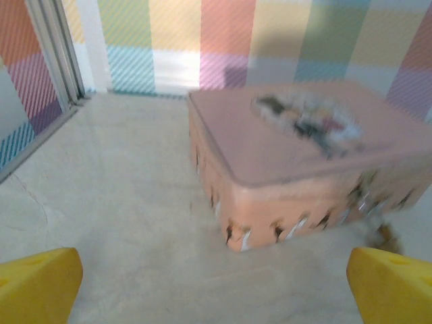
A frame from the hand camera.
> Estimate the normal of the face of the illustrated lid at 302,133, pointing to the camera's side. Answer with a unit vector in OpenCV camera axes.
(0.05, -0.77, -0.64)
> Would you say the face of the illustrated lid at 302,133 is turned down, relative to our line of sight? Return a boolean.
False
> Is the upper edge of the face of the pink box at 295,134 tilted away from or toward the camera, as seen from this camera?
Away from the camera.
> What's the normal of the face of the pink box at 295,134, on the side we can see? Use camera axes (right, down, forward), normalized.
(0.05, -0.77, -0.64)
